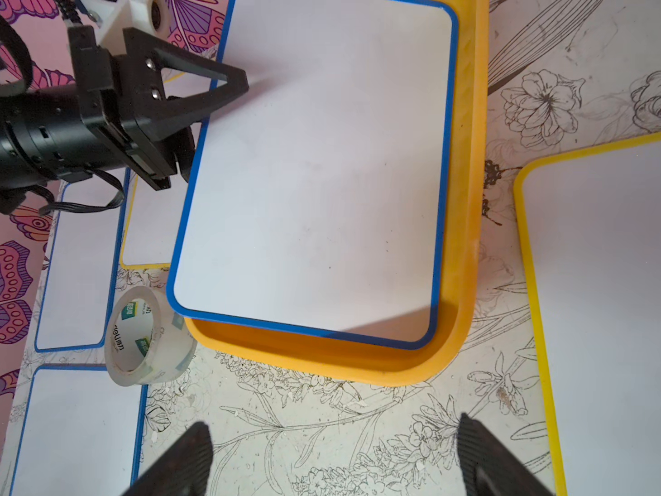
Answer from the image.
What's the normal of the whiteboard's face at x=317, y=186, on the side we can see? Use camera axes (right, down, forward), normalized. (-0.22, -0.25, -0.94)
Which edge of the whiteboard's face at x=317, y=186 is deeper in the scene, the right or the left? the left edge
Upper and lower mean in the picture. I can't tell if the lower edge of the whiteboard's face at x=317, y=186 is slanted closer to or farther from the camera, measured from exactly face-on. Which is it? closer to the camera
